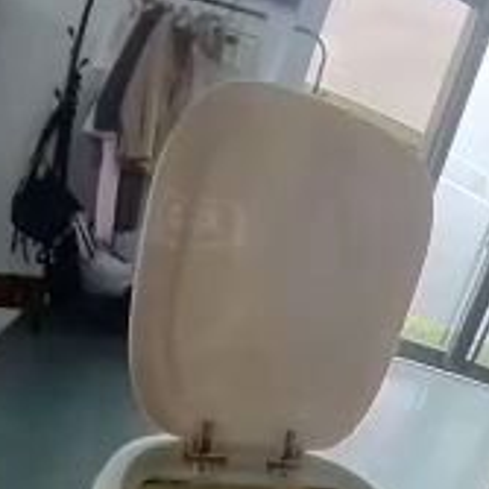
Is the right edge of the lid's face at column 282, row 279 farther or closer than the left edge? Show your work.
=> Normal (right, down, forward): x=0.21, y=-0.02, z=-0.98
Result: farther
